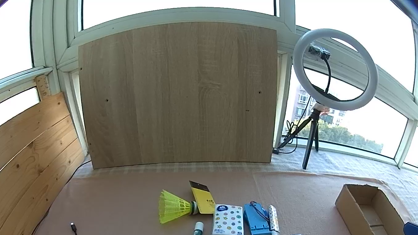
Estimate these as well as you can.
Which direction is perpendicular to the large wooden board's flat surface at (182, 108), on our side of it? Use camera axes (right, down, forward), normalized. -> x=0.05, y=0.11, z=-0.99
